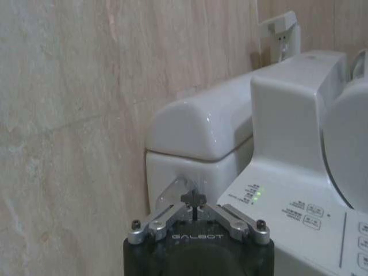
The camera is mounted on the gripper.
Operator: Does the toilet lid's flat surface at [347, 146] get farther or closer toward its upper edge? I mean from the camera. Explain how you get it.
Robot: Normal (right, down, forward): [-0.66, 0.30, -0.68]
Result: Closer
